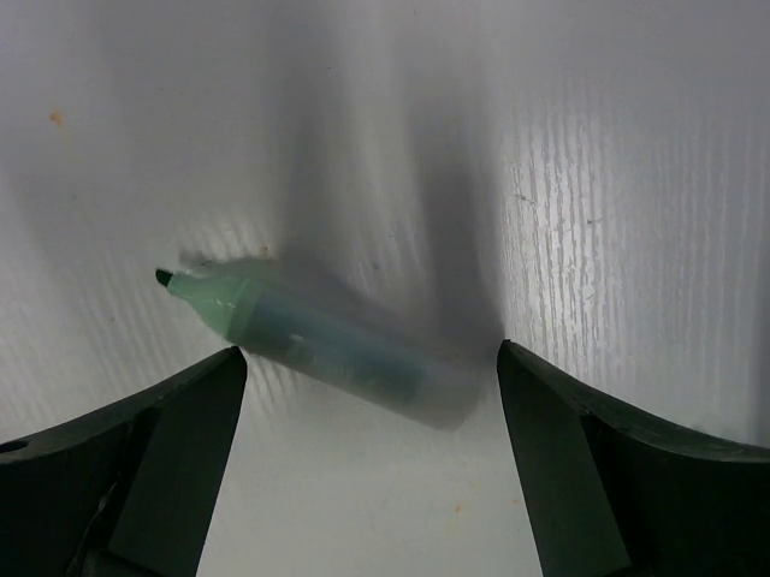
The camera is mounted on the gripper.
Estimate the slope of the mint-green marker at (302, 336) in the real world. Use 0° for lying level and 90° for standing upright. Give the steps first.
Ends: right (438, 397); left (157, 269)
Axis, left to right (right, down, forward): [0.87, 0.44, 0.22]
Up: [-0.05, 0.34, -0.94]
Result: 5 degrees

